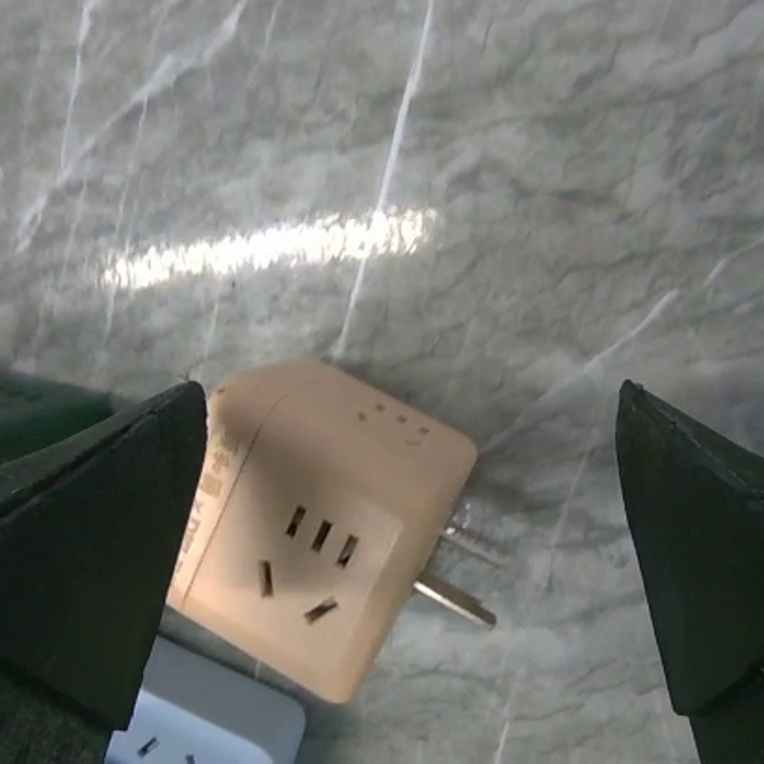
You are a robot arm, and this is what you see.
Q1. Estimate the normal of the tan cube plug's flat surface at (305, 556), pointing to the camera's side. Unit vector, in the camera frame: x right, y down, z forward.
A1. x=-0.24, y=0.12, z=-0.96

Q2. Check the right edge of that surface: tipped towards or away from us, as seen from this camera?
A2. Towards

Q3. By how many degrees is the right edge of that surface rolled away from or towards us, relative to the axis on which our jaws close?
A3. Towards by 10°

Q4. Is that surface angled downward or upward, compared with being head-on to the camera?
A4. Down

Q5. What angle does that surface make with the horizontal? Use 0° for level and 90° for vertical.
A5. 1°

